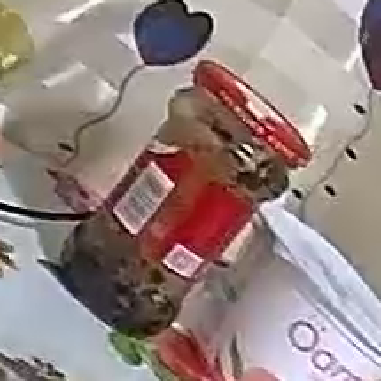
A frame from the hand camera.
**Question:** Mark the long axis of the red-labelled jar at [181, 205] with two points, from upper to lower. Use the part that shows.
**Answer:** [259, 93] and [100, 317]

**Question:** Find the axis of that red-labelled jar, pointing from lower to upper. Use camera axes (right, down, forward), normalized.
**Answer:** [0.59, -0.78, -0.23]

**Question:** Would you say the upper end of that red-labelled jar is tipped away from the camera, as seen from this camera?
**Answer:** no

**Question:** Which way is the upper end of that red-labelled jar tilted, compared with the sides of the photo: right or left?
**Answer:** right

